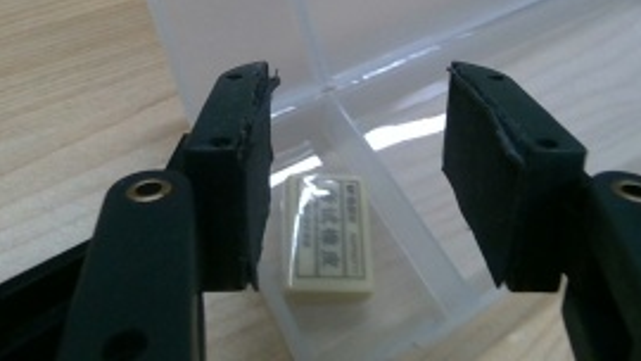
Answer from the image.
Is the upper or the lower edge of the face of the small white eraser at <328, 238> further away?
Upper.

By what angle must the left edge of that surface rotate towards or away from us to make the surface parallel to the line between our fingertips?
Turn it 3° away from us.

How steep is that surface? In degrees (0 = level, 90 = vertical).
3°.

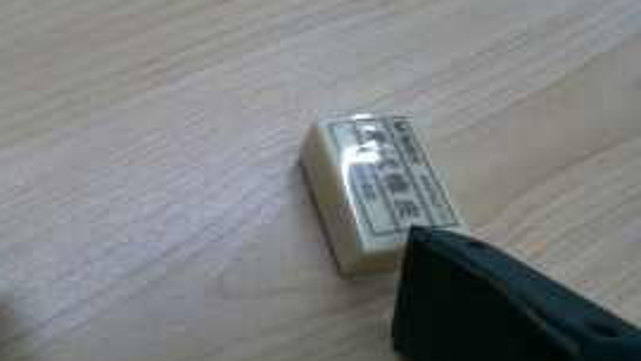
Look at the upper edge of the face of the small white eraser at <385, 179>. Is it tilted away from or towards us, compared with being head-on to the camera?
Away.

